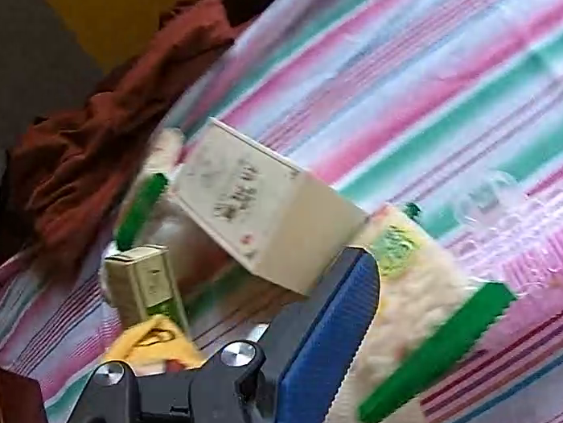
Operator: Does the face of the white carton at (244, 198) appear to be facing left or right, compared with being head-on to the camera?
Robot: Left
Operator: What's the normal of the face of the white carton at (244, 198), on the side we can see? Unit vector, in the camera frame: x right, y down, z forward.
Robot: [-0.65, -0.35, -0.67]
